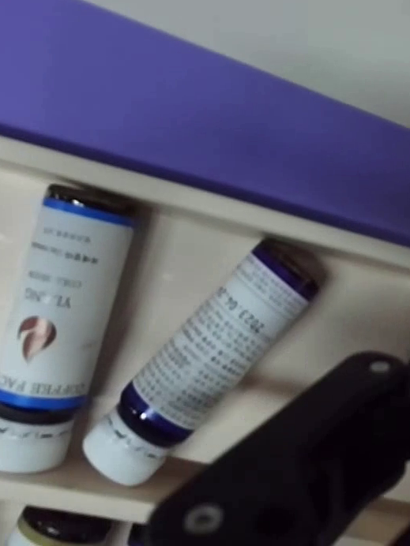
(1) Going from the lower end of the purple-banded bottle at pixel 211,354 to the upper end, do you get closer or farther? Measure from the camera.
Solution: Closer.
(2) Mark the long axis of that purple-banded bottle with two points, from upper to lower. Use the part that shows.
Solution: 304,251 and 103,474
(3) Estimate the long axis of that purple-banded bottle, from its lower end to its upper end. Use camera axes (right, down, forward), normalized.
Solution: x=0.64, y=-0.75, z=-0.15
